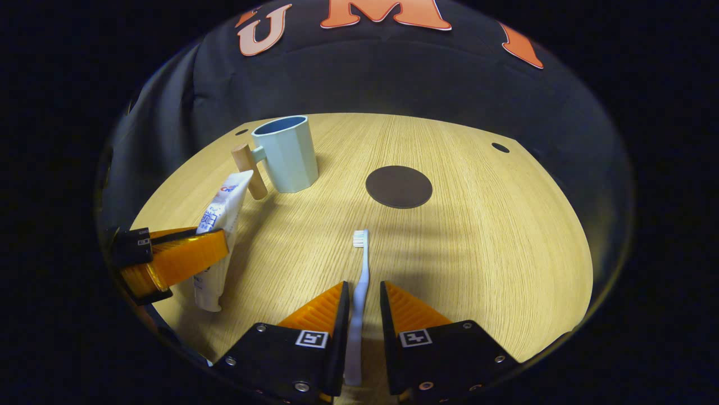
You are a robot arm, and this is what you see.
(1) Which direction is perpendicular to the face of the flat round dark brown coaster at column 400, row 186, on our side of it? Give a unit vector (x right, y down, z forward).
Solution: (-0.03, -0.67, -0.74)
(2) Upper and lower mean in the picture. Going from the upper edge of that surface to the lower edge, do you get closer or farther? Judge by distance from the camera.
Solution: closer
